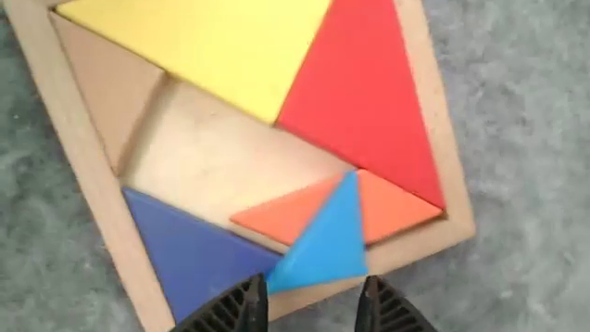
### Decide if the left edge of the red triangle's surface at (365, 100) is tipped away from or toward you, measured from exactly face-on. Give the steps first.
Normal (right, down, forward): x=0.19, y=0.01, z=-0.98
Result: toward

